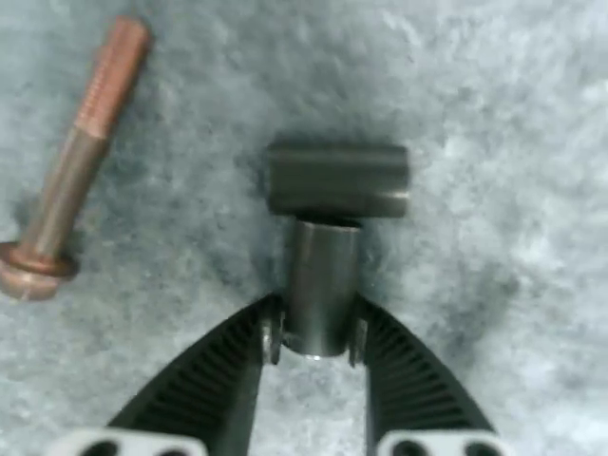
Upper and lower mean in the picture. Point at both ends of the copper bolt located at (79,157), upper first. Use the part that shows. (136,19) and (22,299)
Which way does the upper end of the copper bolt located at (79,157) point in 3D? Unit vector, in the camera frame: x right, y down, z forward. (0.44, -0.89, -0.14)
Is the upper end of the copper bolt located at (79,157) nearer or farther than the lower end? nearer
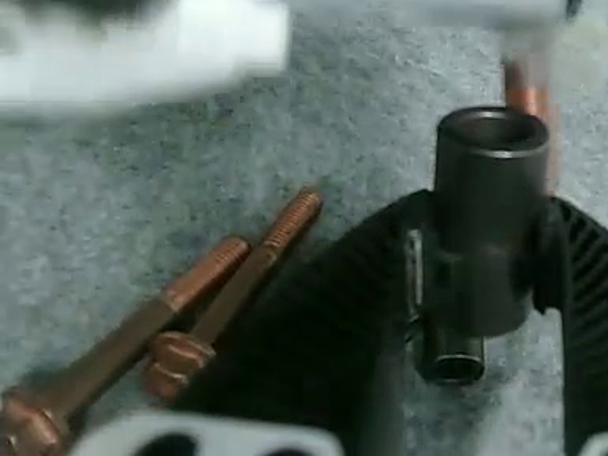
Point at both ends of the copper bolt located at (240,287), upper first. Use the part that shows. (317,193) and (151,394)
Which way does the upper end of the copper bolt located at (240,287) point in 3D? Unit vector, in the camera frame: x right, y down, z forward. (0.46, -0.60, 0.65)
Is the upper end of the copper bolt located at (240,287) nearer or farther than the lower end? farther
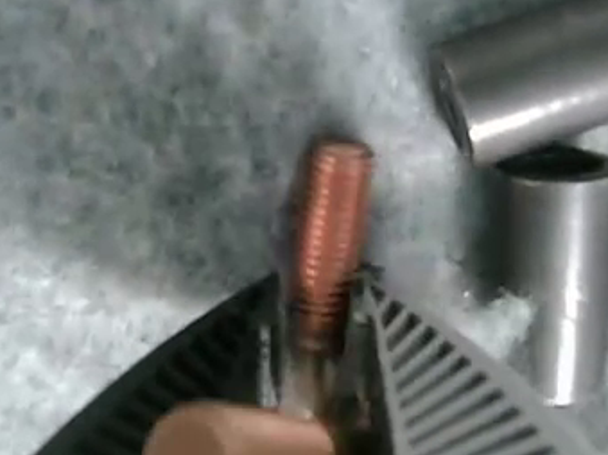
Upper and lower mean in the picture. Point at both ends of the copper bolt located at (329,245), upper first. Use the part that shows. (346,140) and (312,352)
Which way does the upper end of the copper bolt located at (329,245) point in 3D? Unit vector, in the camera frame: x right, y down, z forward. (0.14, -0.95, -0.29)
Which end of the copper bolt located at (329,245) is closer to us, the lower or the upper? the upper end
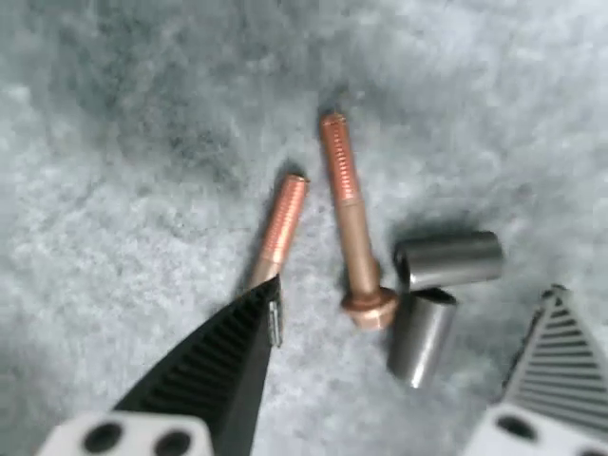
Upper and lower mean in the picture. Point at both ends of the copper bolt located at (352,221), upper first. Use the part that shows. (329,114) and (376,329)
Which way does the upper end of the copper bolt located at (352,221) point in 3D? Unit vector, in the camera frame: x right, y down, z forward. (-0.23, -0.93, -0.28)
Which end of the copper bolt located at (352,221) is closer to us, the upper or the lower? the upper end
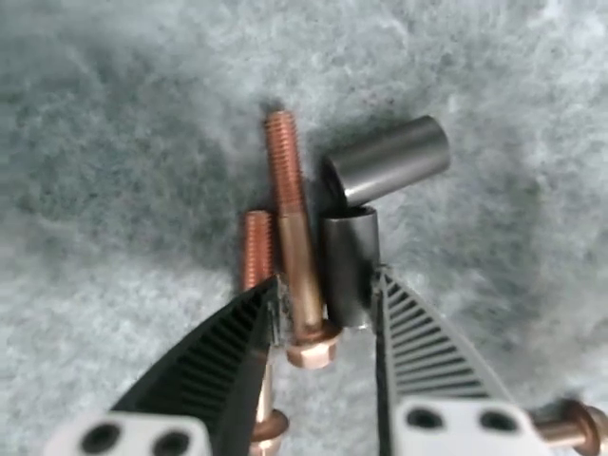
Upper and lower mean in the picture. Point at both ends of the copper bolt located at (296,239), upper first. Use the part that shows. (276,111) and (316,368)
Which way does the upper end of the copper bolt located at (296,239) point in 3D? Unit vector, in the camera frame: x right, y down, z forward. (-0.15, -0.98, -0.09)
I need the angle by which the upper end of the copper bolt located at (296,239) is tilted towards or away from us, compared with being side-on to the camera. towards us by 7°
